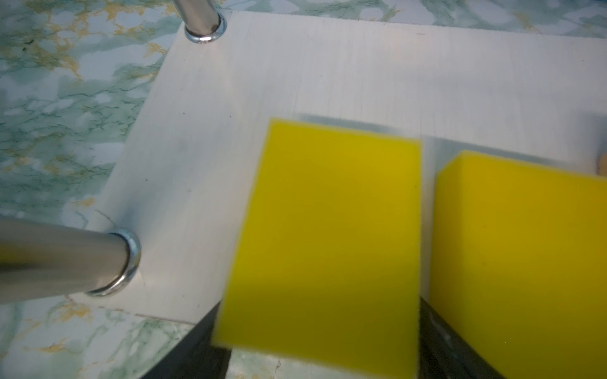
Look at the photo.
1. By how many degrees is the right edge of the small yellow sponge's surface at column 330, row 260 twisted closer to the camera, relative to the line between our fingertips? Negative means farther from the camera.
1
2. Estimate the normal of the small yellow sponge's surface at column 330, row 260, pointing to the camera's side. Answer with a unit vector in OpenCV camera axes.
x=-0.09, y=-0.30, z=-0.95
